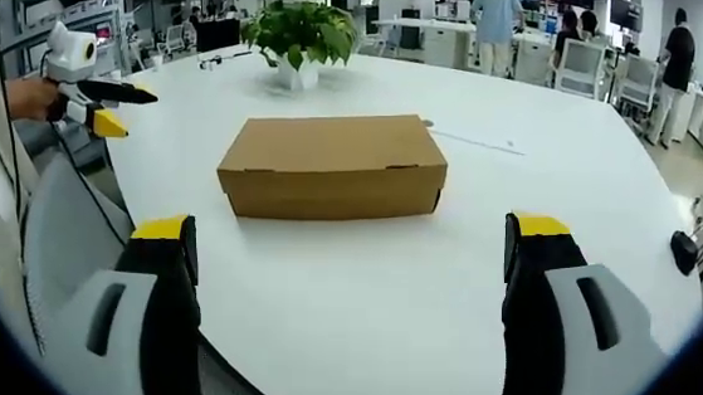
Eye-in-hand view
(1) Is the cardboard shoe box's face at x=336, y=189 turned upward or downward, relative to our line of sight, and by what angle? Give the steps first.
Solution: Normal (right, down, forward): [0.04, 0.71, -0.70]
Result: downward by 43°
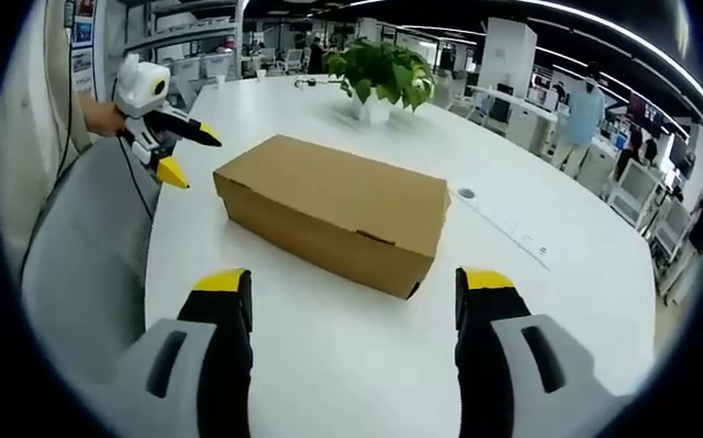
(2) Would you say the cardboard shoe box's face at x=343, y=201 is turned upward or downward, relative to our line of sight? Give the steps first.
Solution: Normal (right, down, forward): [0.08, -0.74, -0.67]
Result: upward
